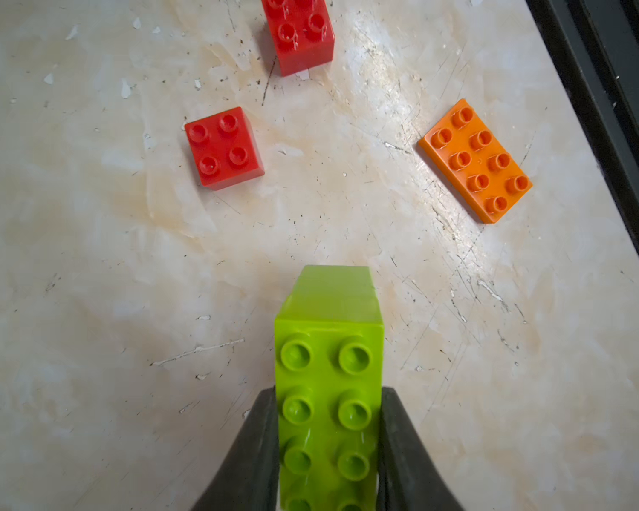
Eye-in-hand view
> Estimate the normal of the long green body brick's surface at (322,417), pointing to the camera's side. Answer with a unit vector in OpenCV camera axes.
[-0.09, 0.14, -0.99]
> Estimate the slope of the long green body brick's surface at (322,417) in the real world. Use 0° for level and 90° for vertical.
7°
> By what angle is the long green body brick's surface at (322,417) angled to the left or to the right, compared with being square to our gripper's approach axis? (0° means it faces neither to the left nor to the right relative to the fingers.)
5° left
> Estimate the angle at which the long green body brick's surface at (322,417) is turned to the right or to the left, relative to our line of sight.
5° left
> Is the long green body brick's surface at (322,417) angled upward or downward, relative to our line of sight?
Down
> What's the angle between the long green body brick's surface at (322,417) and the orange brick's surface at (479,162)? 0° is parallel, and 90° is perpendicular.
5°
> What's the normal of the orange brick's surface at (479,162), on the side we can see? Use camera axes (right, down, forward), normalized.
[-0.01, 0.09, -1.00]
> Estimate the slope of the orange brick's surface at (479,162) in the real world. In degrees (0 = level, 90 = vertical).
2°
